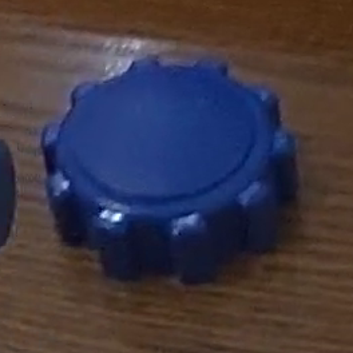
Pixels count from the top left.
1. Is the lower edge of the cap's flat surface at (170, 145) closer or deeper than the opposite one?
Closer
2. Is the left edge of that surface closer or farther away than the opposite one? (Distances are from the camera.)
Farther away
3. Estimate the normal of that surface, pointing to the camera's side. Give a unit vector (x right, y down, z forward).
x=-0.11, y=-0.67, z=-0.74
